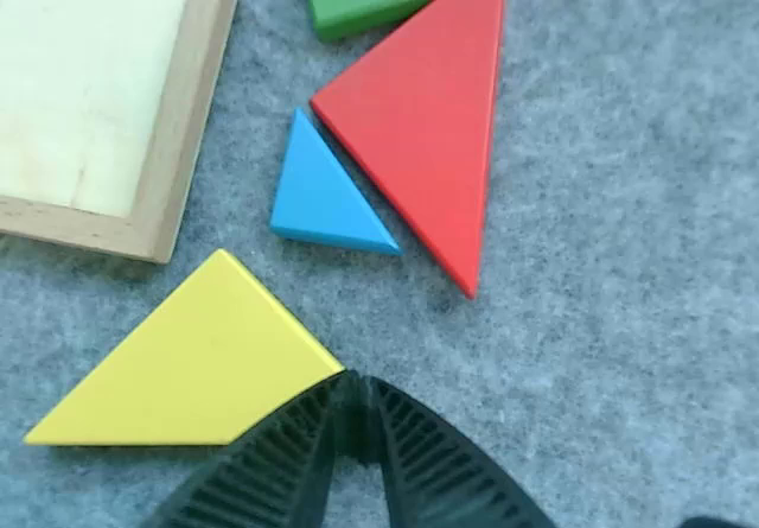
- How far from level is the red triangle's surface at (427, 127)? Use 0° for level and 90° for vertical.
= 4 deg
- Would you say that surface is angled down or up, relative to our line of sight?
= up
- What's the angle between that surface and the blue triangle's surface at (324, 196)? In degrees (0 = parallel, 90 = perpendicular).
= 4 deg
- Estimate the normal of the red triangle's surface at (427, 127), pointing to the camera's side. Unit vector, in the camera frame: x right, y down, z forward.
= x=-0.13, y=-0.18, z=-0.97
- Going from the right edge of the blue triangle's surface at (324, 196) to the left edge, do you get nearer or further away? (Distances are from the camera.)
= further away
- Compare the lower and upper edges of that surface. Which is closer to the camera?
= lower
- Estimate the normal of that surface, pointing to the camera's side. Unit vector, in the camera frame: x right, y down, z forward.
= x=-0.07, y=-0.21, z=-0.98
